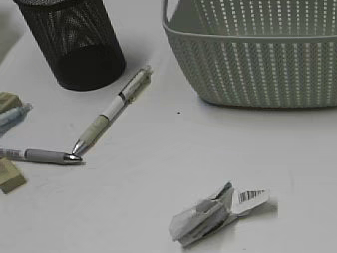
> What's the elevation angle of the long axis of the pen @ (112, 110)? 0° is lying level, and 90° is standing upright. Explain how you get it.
Ends: lower (73, 154); upper (150, 67)
Axis, upper to lower (right, down, forward): (-0.48, 0.65, -0.59)
Up: (-0.24, -0.74, -0.62)
Result: 0°
